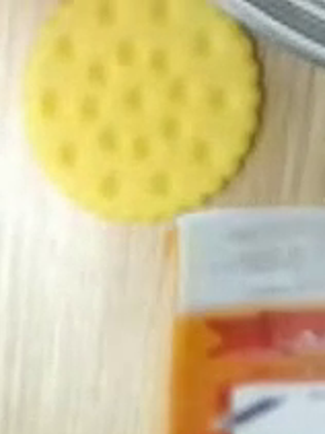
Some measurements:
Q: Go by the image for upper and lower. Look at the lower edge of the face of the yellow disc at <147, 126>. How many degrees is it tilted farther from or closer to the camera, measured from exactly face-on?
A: 5 deg farther
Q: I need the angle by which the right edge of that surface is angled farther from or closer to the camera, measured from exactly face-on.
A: 4 deg closer
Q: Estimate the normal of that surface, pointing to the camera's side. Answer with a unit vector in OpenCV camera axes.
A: x=-0.05, y=0.14, z=-0.99
